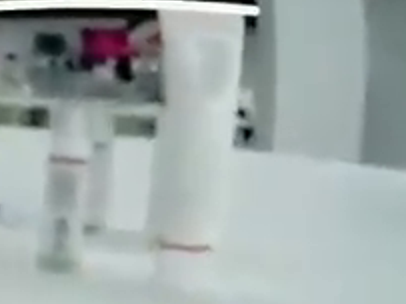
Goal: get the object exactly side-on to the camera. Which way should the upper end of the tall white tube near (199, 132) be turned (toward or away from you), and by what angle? turn it away from me by 4 deg
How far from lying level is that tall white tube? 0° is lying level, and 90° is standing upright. 89 deg
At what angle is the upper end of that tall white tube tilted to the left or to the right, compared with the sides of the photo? right by 5 deg
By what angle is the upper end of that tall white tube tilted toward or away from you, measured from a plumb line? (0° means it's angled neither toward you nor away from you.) away by 1 deg
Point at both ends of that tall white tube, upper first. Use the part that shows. (201, 13) and (183, 250)
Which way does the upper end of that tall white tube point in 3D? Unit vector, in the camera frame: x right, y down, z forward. [0.11, -0.99, -0.11]
